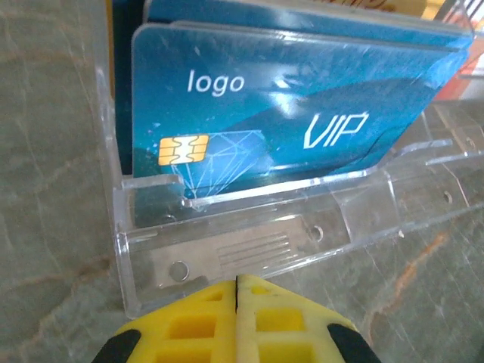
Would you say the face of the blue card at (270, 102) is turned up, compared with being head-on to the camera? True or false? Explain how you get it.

Normal (right, down, forward): (0.38, 0.74, -0.56)
Result: false

